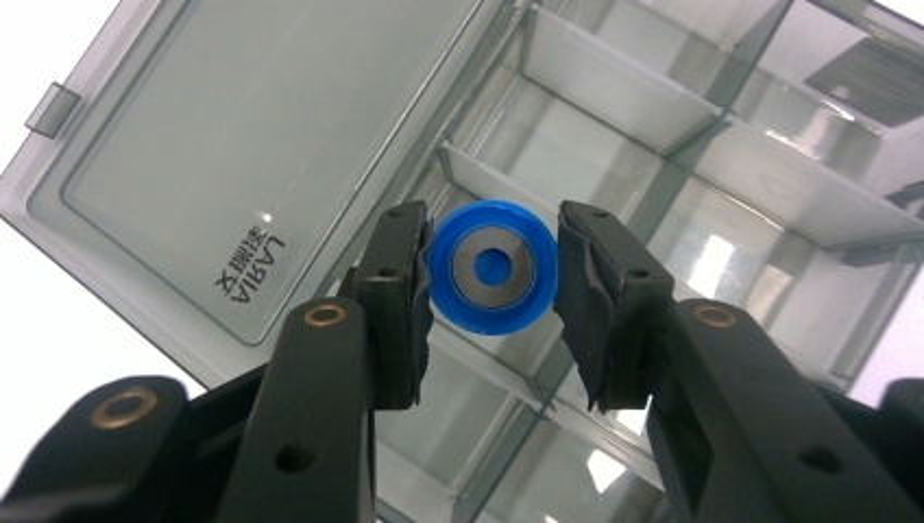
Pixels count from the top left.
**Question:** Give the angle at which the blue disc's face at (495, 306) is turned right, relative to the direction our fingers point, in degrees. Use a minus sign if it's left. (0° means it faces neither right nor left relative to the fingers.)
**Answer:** -1

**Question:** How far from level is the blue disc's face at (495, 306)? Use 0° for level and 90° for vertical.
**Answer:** 7°.

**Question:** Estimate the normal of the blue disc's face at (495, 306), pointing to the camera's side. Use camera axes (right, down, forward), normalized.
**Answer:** (-0.02, 0.05, -1.00)

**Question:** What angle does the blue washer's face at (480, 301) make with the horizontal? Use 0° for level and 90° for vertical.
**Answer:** 7°.

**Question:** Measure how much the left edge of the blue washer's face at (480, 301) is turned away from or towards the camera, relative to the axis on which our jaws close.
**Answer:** Away by 1°.

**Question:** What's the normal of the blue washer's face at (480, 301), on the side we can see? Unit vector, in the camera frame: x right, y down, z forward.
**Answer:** (-0.03, 0.05, -1.00)

